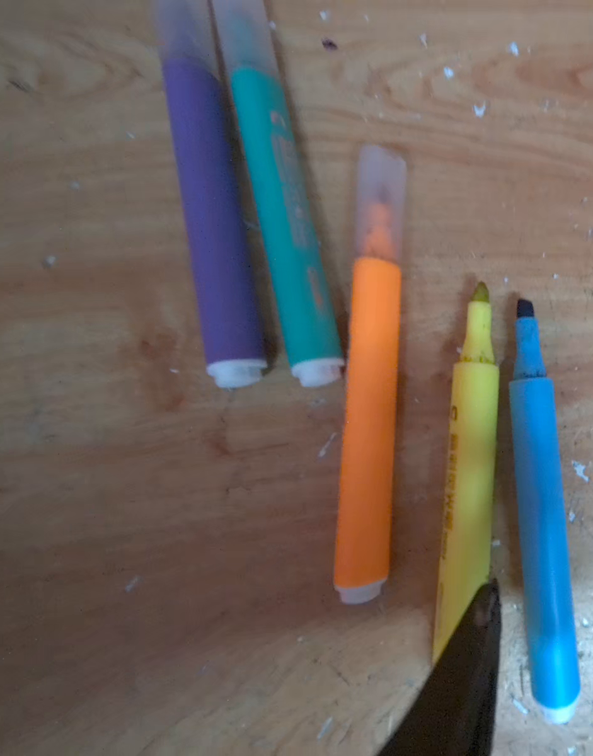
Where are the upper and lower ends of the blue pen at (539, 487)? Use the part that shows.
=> (525, 299) and (558, 724)
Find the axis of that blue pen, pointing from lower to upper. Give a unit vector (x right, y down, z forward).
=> [-0.02, -0.99, 0.12]
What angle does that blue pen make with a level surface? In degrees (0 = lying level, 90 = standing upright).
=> 1°
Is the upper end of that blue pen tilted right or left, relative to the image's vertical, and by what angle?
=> left by 4°
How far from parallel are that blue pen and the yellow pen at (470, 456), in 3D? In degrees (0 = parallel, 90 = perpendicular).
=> 9°
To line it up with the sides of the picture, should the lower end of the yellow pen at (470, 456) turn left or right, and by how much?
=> turn it right by 5°
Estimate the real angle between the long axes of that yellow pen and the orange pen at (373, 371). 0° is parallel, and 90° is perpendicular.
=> 4°
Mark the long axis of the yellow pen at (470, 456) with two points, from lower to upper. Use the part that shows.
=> (454, 659) and (484, 283)
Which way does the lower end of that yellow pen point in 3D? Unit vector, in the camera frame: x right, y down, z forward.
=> [-0.11, 0.99, -0.05]
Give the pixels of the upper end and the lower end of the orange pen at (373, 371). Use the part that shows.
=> (386, 148) and (360, 603)
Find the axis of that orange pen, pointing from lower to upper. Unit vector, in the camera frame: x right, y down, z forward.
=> [0.07, -0.99, 0.09]
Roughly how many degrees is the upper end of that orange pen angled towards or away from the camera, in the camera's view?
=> away from the camera by 8°
